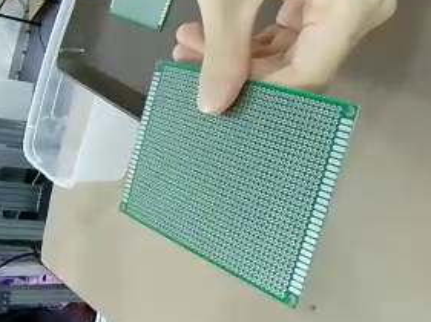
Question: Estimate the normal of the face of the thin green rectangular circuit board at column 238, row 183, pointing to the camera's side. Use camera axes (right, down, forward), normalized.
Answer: (-0.65, -0.13, -0.75)

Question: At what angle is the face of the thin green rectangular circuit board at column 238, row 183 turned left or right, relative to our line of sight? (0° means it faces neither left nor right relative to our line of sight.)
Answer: Left by 39°

